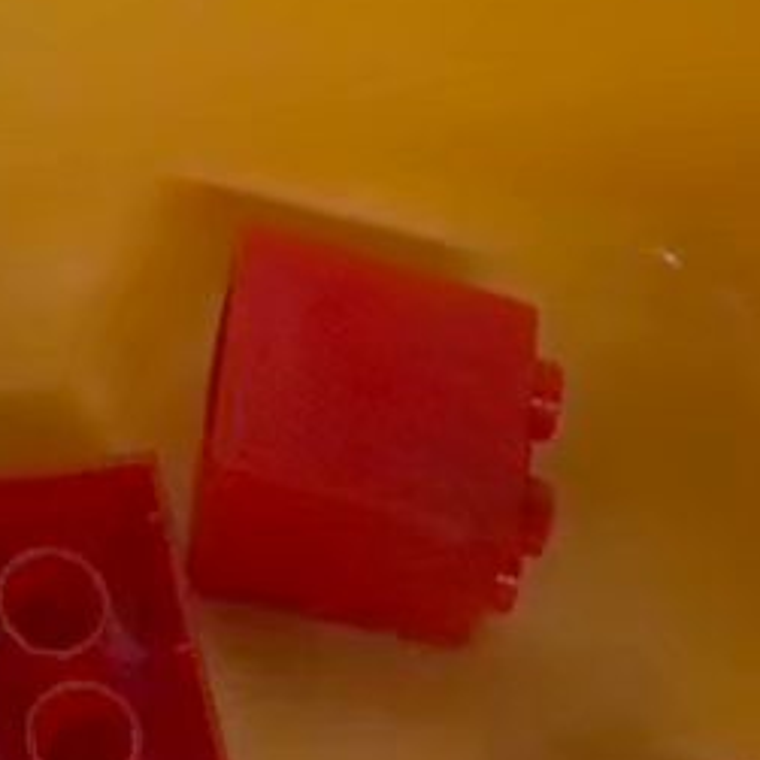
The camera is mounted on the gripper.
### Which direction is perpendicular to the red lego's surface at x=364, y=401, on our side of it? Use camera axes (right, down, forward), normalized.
(0.22, -0.48, -0.85)

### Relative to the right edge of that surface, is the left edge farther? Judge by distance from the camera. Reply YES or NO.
NO

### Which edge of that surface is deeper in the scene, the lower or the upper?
The upper edge.

